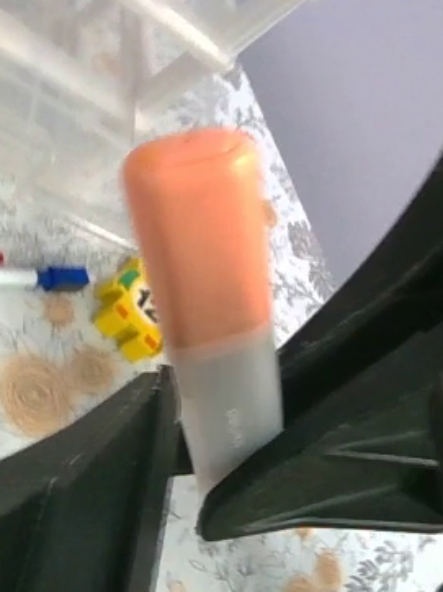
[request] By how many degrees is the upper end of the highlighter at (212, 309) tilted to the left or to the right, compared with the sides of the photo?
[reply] 9° left
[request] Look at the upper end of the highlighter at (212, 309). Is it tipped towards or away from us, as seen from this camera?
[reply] towards
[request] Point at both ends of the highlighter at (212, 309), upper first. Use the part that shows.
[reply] (184, 131) and (241, 486)
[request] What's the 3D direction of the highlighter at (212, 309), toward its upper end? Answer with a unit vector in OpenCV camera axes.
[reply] [-0.11, -0.78, -0.62]
